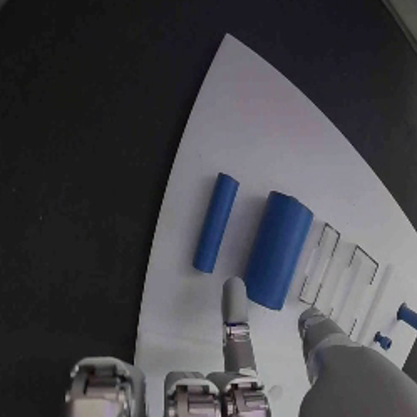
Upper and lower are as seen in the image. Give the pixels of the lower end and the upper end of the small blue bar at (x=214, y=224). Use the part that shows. (x=201, y=271) and (x=229, y=177)
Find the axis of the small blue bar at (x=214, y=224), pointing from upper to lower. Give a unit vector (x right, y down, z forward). (-0.34, 0.94, -0.02)
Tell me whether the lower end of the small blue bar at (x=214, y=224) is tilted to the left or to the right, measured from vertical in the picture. Left.
